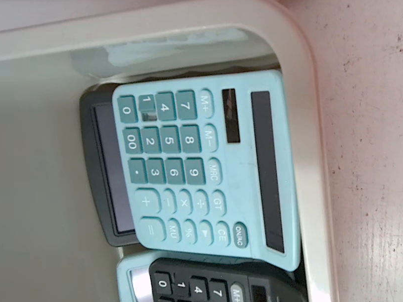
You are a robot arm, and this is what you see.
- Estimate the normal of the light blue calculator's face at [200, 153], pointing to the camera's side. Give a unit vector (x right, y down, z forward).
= (-0.54, 0.25, -0.80)
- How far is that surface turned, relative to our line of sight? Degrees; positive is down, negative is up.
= 18
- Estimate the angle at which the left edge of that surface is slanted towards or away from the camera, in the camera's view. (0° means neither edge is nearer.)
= 34 degrees away
